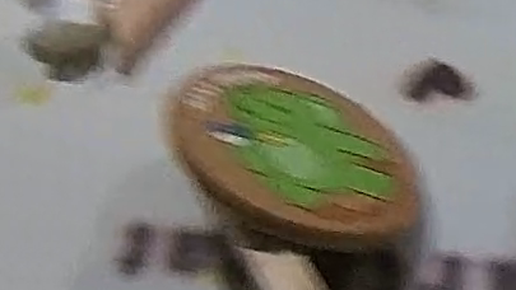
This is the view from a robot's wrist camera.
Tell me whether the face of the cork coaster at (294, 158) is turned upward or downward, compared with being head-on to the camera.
upward

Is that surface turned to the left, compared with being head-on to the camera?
no

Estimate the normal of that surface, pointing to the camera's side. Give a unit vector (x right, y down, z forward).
[0.30, -0.80, -0.53]

